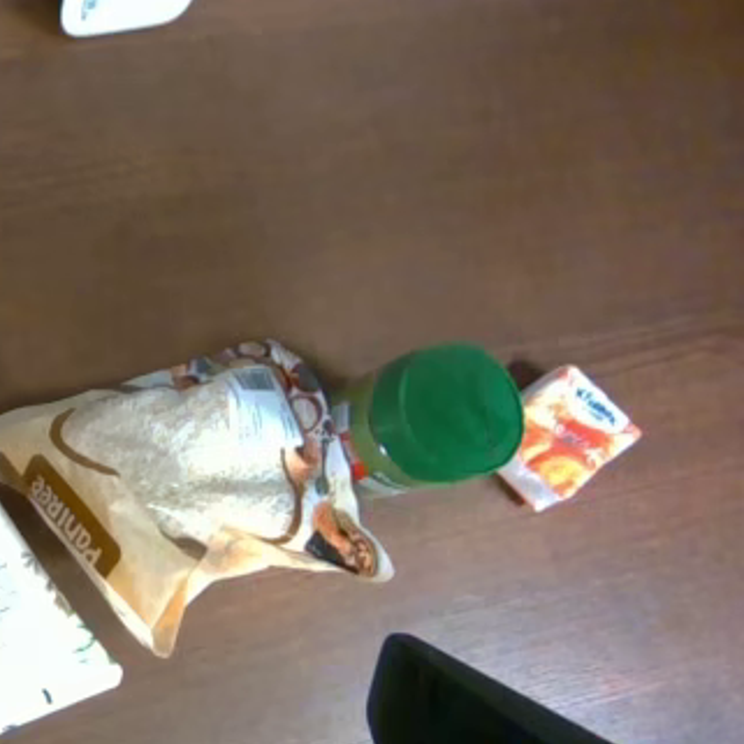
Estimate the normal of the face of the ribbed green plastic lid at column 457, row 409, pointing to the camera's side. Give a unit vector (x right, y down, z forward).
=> [0.56, -0.24, -0.79]
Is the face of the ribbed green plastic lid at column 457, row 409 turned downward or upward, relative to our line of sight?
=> Up
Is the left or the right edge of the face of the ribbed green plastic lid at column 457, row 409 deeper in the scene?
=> Right
